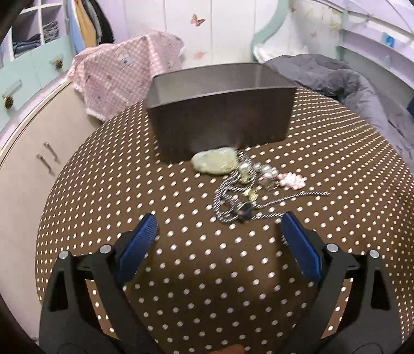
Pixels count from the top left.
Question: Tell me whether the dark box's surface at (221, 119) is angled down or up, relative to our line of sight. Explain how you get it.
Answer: Normal (right, down, forward): (0.21, 0.76, -0.61)
Result: Down

